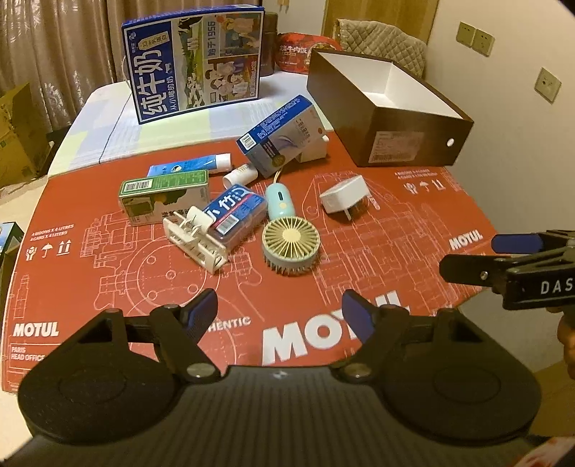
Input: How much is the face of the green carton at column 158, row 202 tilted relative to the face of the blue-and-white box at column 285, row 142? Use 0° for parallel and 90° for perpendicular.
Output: 14 deg
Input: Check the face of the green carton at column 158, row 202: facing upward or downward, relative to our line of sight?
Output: Down
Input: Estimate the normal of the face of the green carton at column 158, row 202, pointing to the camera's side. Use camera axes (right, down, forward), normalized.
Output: (0.24, 0.74, -0.62)
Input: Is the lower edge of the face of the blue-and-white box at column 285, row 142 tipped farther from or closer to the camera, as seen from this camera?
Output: Farther
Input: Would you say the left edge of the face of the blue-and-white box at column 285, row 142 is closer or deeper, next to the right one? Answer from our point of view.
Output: Closer
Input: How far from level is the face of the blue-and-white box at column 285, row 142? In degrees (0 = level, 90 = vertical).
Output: 88 deg
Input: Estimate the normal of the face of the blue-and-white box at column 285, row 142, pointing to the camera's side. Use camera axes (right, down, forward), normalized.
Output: (0.46, 0.71, -0.54)
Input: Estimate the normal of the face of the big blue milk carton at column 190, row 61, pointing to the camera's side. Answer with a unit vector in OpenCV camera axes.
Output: (0.44, 0.75, -0.49)
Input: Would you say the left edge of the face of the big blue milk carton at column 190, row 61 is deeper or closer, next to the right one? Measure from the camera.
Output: Closer
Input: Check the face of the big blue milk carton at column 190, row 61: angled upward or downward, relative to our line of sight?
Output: Down
